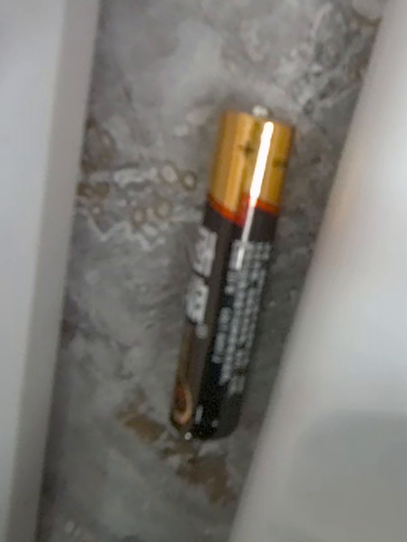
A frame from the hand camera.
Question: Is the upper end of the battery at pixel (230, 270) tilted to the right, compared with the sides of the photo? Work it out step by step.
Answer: Ends: upper (259, 107); lower (200, 439)
Result: Yep

